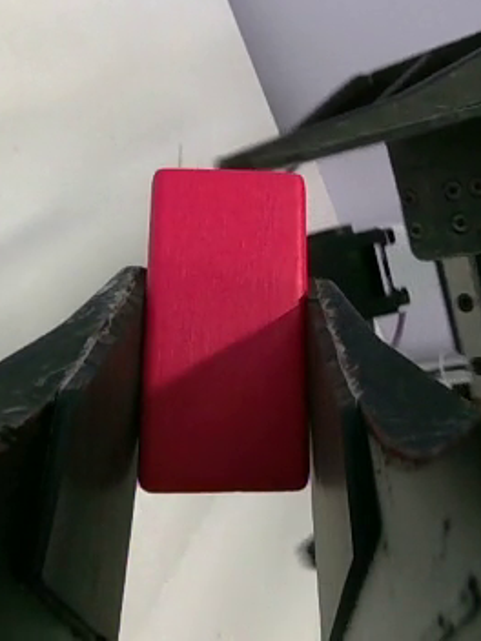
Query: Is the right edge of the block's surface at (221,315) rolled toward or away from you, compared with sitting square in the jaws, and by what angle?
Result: Away from me by 3°.
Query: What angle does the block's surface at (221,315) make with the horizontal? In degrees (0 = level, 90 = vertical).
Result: 57°.
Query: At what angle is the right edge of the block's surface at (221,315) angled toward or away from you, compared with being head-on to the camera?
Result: Away from me by 1°.
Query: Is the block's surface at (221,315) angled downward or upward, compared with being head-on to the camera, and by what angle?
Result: Upward by 11°.
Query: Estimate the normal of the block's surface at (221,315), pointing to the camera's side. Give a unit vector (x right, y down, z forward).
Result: (0.04, -0.18, -0.98)
